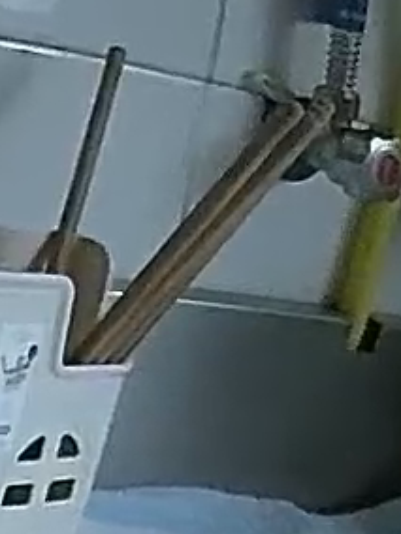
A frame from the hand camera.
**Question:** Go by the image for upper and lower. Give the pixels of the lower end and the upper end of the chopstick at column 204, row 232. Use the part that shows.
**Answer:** column 85, row 368 and column 321, row 96

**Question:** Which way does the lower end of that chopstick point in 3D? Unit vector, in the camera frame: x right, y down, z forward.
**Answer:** (-0.62, 0.69, 0.37)

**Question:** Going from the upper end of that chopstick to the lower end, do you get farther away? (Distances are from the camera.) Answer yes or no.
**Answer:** Yes.

